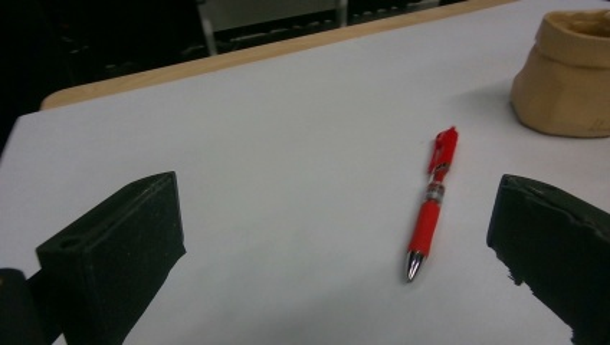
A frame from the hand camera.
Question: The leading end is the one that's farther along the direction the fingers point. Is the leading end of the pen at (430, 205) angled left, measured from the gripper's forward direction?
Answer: no

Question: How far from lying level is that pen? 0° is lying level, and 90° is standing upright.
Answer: 1°

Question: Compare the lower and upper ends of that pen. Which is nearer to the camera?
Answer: lower

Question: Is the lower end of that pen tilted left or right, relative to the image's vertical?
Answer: left

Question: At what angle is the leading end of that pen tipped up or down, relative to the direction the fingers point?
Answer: 27° up

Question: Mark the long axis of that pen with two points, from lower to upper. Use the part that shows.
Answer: (410, 283) and (450, 126)

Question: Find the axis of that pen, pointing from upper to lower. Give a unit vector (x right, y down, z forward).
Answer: (-0.43, 0.63, -0.65)

